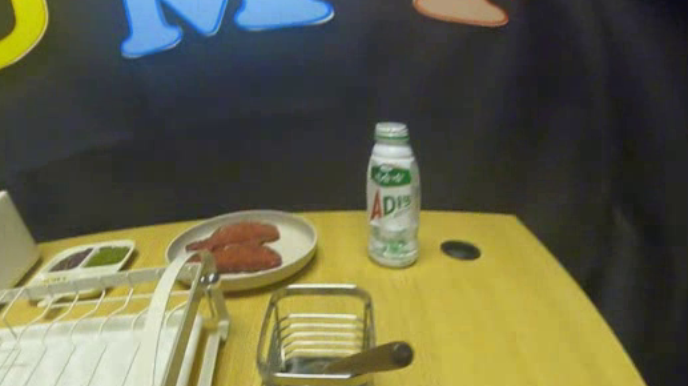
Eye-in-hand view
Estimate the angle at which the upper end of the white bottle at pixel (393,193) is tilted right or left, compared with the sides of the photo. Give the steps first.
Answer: Ends: upper (389,122); lower (392,266)
Result: 1 degree left
